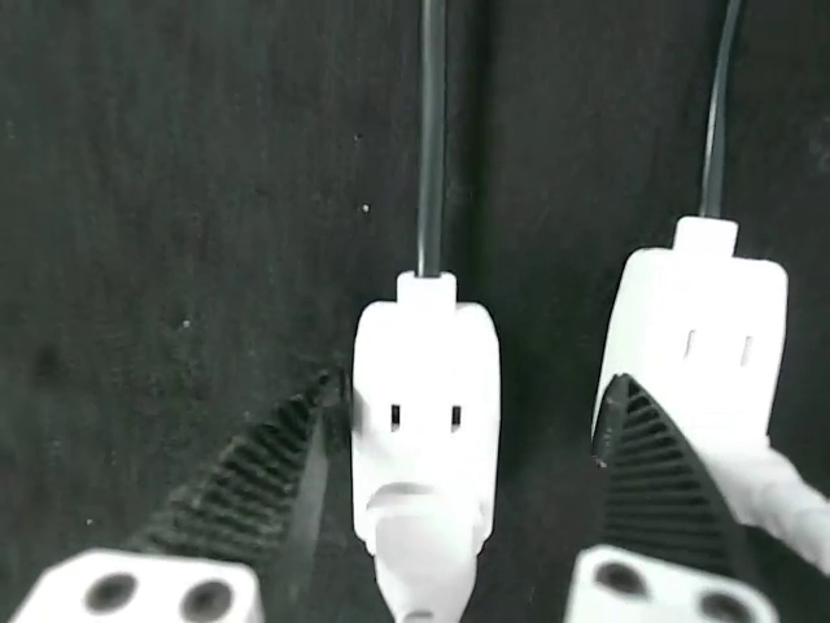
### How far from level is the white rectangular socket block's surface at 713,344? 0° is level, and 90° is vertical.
8°

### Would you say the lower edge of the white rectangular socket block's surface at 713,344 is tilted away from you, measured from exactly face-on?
yes

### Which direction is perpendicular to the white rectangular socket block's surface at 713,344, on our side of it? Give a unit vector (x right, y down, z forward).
[-0.14, 0.13, -0.98]

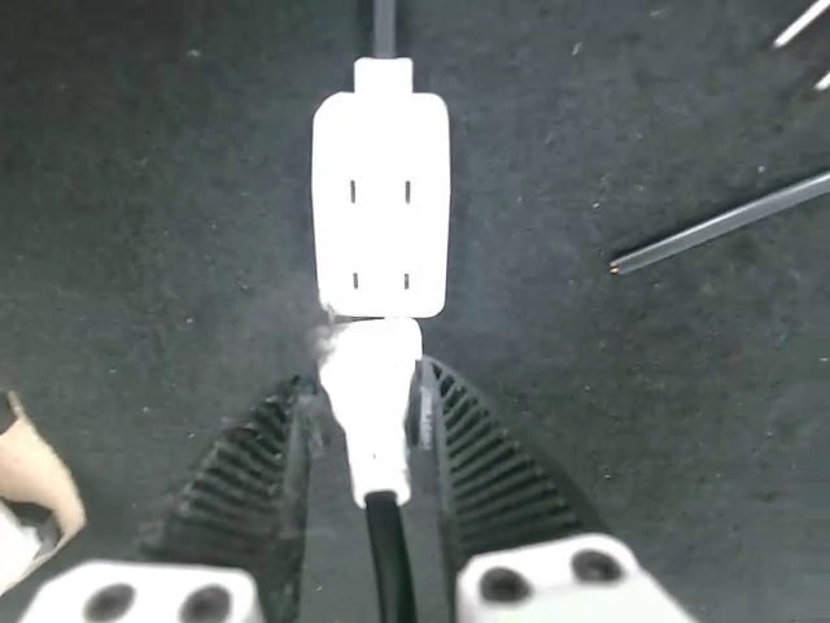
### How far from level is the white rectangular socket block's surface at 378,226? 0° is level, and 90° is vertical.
9°

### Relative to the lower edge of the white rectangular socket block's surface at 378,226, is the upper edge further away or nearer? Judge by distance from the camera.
nearer

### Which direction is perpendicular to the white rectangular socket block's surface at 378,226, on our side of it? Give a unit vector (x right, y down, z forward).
[0.07, 0.36, -0.93]

